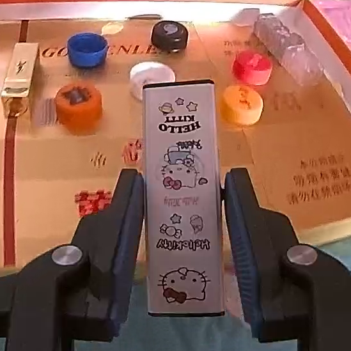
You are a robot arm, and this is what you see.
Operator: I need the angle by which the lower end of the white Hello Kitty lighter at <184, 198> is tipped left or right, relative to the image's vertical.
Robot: 0°.
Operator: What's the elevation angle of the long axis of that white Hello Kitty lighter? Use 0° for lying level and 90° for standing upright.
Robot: 26°.
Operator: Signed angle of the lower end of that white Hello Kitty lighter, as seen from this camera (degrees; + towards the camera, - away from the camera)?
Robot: 5
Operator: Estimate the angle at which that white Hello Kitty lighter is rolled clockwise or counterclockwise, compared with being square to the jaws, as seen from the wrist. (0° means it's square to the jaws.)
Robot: Counterclockwise by 1°.
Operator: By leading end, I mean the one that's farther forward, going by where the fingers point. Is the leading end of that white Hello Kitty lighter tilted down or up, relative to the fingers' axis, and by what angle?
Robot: Up by 52°.
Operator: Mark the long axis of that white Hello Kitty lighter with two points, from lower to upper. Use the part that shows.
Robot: <185, 315> and <183, 80>
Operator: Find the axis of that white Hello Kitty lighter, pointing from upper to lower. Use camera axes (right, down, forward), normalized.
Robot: x=0.00, y=0.99, z=-0.14
